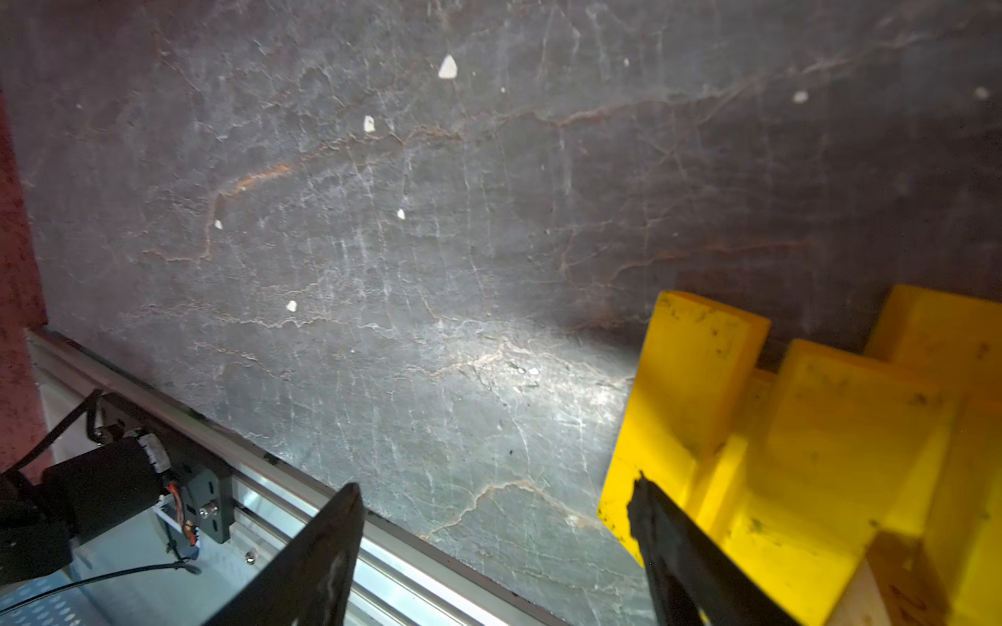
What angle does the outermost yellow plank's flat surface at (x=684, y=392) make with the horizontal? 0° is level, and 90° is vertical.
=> 36°
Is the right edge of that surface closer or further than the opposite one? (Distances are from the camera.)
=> Closer
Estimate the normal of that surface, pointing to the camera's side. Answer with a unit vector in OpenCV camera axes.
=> [-0.85, -0.03, -0.53]
